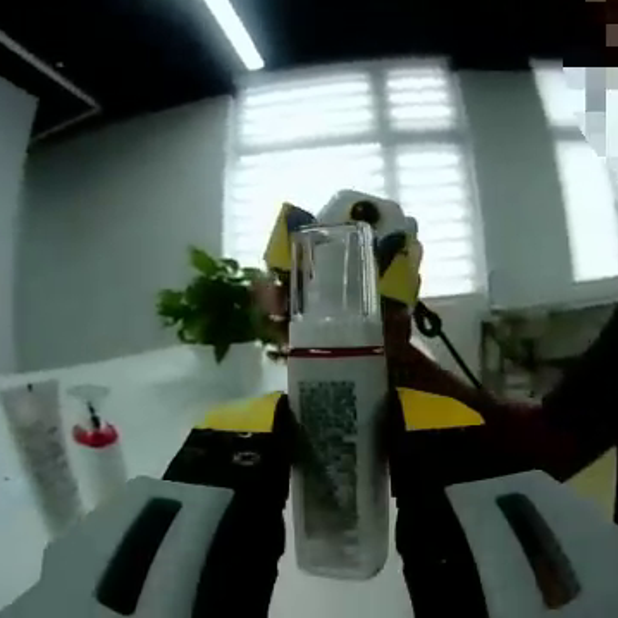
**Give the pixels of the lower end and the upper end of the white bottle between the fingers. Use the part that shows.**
(341,578) and (334,223)

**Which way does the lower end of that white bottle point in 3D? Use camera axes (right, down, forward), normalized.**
x=0.01, y=0.99, z=-0.10

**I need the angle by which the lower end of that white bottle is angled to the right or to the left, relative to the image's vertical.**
to the right by 1°

